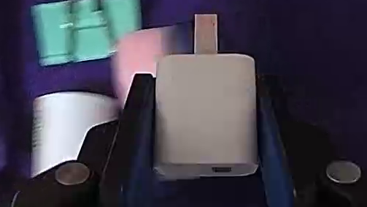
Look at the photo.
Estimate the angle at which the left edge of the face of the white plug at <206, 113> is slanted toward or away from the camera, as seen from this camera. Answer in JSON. {"direction": "away", "degrees": 3}
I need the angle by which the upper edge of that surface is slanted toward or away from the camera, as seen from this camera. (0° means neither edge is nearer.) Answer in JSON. {"direction": "away", "degrees": 7}
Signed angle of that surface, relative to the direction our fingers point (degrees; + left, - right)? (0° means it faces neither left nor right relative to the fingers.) 4
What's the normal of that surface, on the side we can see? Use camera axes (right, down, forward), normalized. x=-0.09, y=-0.14, z=-0.99
